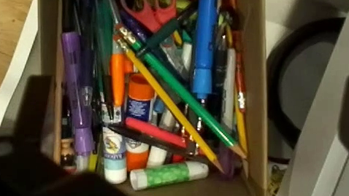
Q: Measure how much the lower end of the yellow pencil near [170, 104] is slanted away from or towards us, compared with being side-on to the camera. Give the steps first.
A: Ends: lower [224, 171]; upper [119, 40]
Axis, upper to lower (right, down, forward): (0.62, 0.78, 0.10)
Result: away from us by 6 deg
